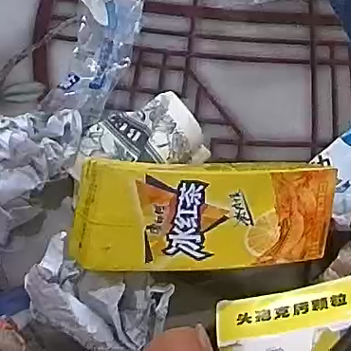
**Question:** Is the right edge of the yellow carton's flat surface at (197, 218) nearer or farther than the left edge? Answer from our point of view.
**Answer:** Farther.

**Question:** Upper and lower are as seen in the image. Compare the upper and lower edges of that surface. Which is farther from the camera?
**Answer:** The lower edge.

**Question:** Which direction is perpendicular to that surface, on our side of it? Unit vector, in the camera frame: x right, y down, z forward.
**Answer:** [0.37, 0.17, -0.91]

